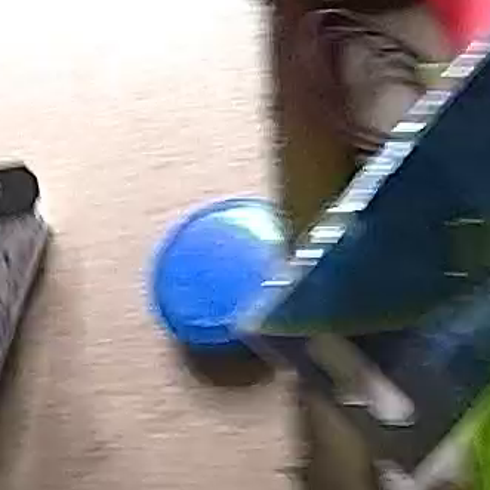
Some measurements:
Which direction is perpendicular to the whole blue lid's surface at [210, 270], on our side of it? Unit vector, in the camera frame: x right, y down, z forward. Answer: (-0.39, -0.46, -0.80)
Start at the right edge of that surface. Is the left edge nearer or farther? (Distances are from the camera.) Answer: farther
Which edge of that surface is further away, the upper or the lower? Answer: the upper edge
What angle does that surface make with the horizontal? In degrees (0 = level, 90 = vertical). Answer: 1 degree
